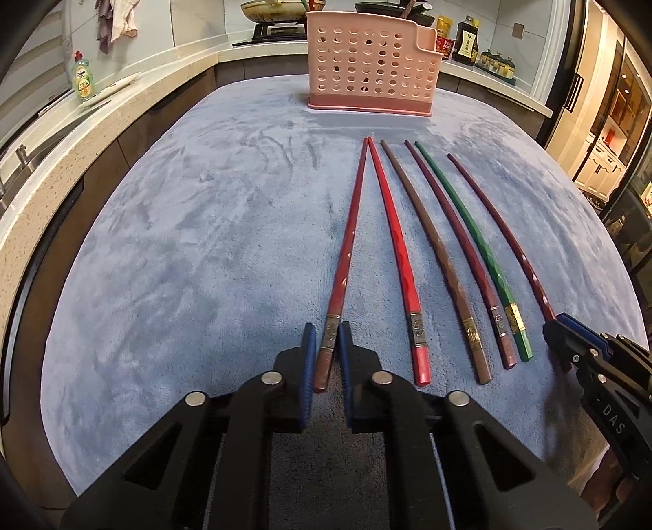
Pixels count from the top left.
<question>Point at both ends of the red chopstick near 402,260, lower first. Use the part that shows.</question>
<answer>423,386 and 368,136</answer>
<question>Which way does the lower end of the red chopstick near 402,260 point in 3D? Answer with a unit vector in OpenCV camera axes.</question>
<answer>x=0.01, y=0.82, z=-0.57</answer>
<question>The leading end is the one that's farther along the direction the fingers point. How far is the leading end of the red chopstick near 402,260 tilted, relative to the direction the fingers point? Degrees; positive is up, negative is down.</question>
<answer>40</answer>
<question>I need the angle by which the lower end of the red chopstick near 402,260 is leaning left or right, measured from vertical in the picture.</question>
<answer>12° right</answer>
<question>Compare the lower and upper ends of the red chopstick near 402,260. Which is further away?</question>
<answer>The upper end</answer>
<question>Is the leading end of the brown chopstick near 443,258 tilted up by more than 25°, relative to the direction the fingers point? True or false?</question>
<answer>True</answer>
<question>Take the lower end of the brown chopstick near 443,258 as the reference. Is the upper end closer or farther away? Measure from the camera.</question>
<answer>Farther away</answer>
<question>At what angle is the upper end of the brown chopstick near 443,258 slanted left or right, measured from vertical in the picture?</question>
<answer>23° left</answer>
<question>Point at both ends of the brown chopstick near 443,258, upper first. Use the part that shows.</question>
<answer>381,140 and 485,383</answer>
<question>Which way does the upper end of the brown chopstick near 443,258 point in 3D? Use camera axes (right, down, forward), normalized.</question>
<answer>x=-0.11, y=-0.82, z=0.57</answer>
